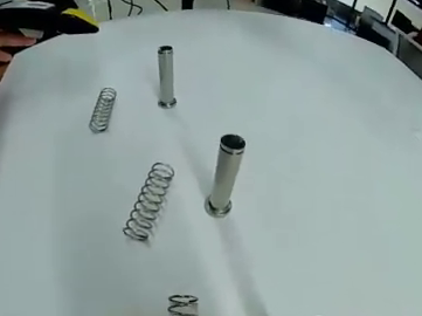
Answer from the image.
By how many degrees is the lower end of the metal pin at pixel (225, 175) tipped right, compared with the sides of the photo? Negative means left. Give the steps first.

Ends: lower (216, 216); upper (234, 134)
Result: -13

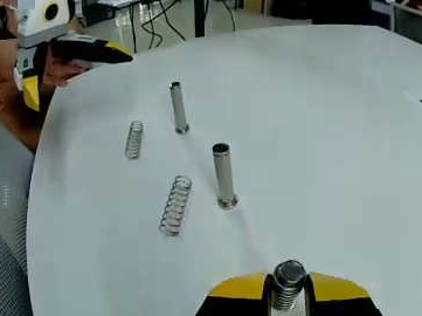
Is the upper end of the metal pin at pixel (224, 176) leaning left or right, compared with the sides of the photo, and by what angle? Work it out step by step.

Ends: upper (220, 143); lower (228, 208)
Result: 7° left.

